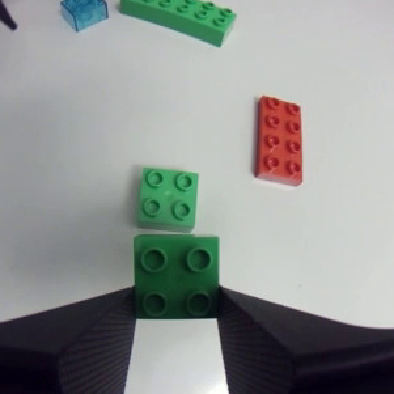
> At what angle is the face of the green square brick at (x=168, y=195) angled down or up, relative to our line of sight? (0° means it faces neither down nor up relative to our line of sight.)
Up by 12 deg.
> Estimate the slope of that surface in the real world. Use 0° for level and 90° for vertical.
5 deg.
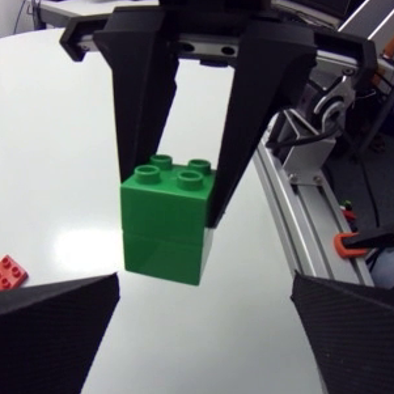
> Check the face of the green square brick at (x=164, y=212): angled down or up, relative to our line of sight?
Down.
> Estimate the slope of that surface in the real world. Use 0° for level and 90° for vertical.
68 deg.
